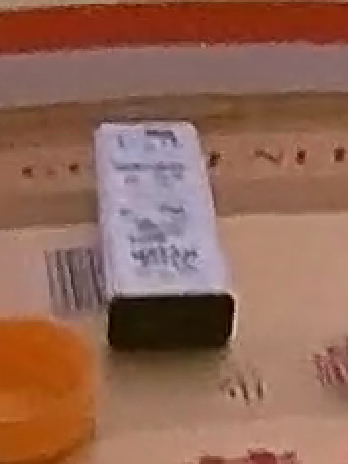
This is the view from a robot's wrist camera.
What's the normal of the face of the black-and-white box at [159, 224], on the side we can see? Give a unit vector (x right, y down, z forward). [0.06, -0.86, -0.51]
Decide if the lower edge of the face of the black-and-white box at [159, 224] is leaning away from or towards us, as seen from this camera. Towards us.
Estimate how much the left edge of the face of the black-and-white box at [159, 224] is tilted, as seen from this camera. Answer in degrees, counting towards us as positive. 6
